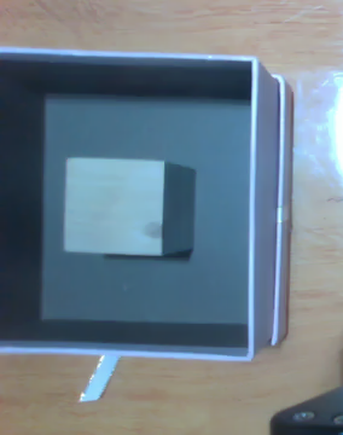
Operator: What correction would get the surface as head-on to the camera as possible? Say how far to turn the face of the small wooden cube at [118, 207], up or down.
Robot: turn it 1 degree down
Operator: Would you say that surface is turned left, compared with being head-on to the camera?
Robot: yes
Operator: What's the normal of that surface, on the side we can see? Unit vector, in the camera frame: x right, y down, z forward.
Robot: x=-0.35, y=0.00, z=-0.94
